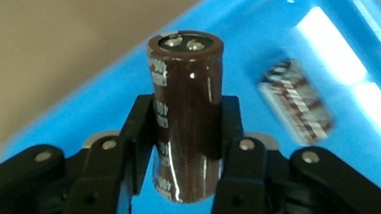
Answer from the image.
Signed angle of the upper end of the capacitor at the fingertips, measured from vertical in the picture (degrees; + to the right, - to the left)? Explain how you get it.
Ends: upper 182,30; lower 194,202
Result: -4
